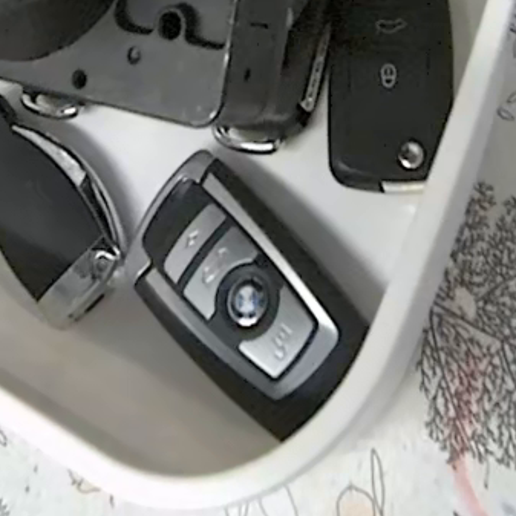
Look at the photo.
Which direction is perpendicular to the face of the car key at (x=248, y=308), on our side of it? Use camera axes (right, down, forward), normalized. [-0.37, -0.23, -0.90]
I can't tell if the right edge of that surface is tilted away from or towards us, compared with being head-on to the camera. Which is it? Towards
